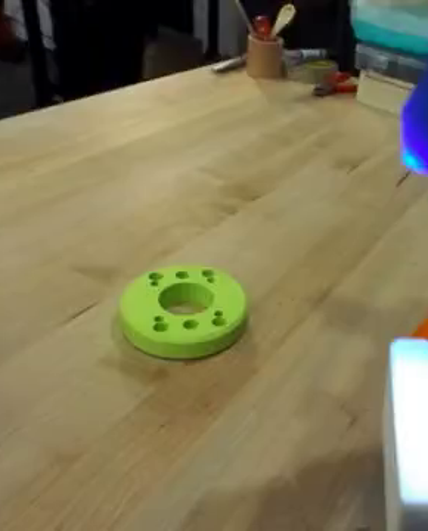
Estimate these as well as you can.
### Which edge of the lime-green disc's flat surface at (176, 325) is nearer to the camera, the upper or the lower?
Lower

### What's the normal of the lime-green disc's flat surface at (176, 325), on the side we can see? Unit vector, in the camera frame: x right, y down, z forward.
(-0.01, -0.75, -0.66)

